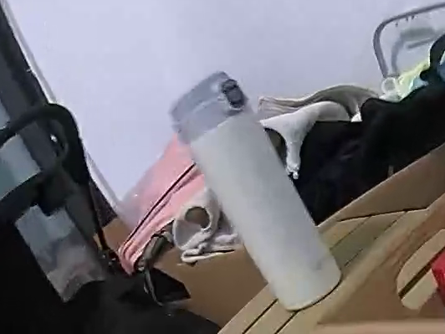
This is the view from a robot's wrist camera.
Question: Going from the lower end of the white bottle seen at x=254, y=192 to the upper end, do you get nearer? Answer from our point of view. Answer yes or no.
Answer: yes

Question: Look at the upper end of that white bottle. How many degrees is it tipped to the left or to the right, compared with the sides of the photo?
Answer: 28 degrees to the left

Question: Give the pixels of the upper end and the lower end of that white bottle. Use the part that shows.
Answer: x=197, y=82 and x=315, y=303

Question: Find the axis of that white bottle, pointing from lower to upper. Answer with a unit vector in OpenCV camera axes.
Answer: (-0.49, -0.87, -0.08)

